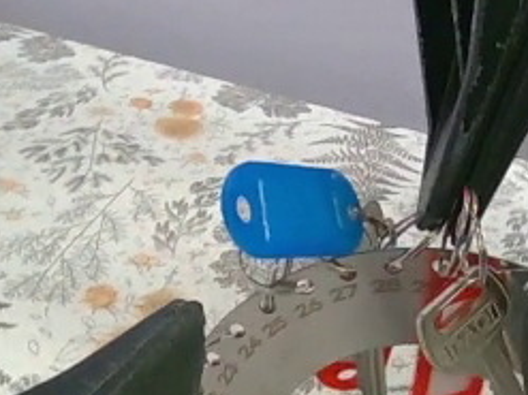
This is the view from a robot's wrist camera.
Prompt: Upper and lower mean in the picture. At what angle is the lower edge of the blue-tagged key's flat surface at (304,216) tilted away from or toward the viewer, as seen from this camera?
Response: Toward the viewer by 8 degrees.

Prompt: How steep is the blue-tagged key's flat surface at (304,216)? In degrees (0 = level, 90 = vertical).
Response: 53 degrees.

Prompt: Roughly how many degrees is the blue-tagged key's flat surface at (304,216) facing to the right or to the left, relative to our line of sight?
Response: To the right by 32 degrees.

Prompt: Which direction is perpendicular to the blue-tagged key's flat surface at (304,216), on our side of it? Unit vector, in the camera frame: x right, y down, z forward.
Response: (0.49, -0.14, -0.86)

